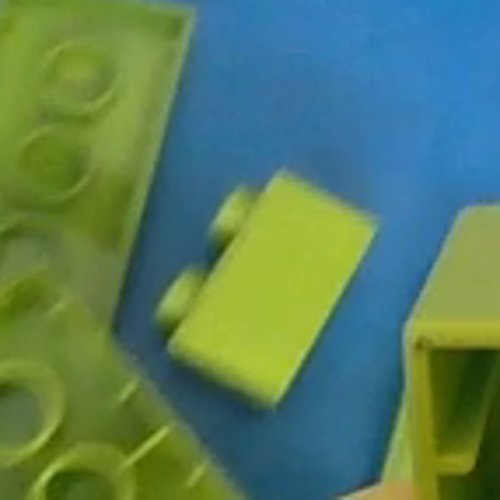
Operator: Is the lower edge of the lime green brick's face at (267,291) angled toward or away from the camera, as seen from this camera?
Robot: toward the camera
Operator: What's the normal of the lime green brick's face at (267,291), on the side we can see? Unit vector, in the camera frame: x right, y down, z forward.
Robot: [0.07, -0.19, -0.98]
